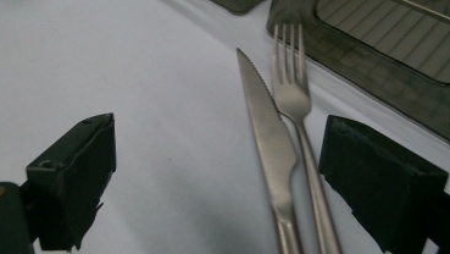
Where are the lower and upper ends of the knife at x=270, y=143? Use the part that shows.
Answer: x=297, y=253 and x=246, y=46
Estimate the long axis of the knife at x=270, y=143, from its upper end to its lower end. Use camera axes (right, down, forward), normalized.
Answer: [0.12, 0.86, -0.50]
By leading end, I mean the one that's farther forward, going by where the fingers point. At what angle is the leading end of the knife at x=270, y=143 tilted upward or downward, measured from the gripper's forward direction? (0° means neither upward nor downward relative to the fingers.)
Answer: Up by 37 deg.
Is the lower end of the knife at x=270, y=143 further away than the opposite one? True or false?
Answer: False.
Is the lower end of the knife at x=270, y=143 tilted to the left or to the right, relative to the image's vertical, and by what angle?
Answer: Right by 14 deg.
